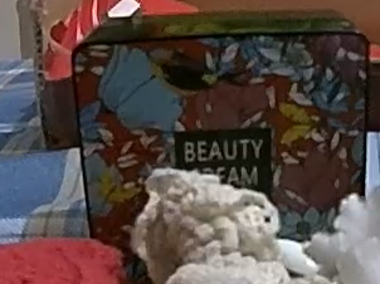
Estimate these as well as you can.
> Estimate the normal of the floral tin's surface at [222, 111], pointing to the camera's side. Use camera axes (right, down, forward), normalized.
(-0.05, 0.28, -0.96)
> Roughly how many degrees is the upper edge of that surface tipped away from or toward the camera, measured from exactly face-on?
14° toward
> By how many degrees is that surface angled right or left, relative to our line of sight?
1° left
